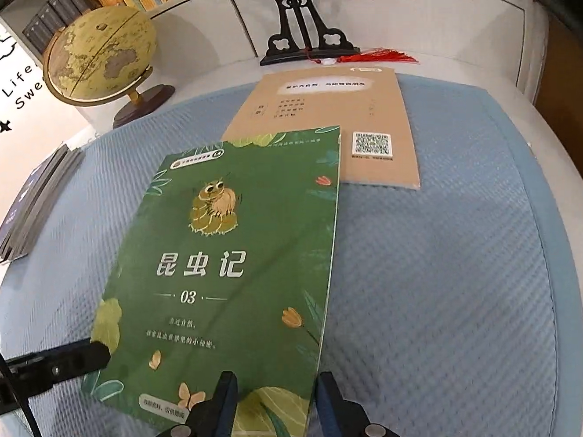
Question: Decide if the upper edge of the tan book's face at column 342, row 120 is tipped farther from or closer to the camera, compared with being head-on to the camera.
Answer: Farther from the camera

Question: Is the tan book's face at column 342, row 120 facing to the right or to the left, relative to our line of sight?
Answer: To the left

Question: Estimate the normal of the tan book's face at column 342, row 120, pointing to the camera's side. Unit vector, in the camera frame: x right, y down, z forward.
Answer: [-0.22, -0.60, -0.77]

